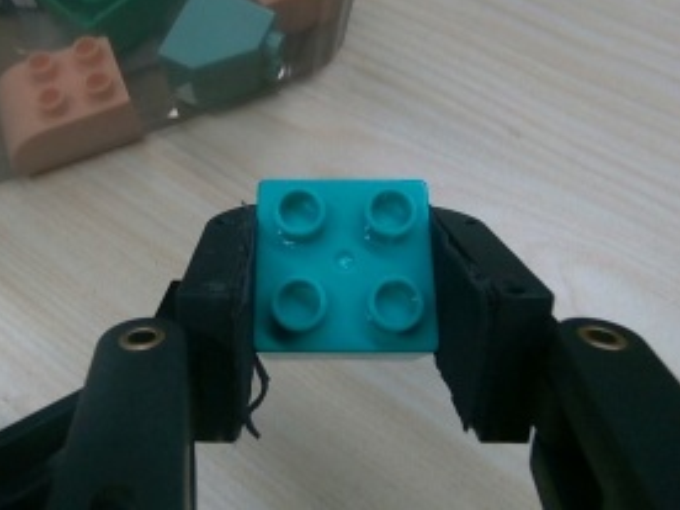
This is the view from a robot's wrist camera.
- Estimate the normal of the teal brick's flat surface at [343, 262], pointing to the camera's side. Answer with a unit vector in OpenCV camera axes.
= (0.04, -0.30, -0.95)
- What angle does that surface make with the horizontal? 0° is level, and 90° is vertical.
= 4 degrees
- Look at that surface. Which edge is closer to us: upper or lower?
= the lower edge
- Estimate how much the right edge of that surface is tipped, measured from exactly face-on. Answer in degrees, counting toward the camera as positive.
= -3
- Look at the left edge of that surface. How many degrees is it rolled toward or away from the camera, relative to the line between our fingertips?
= 2 degrees away from the camera
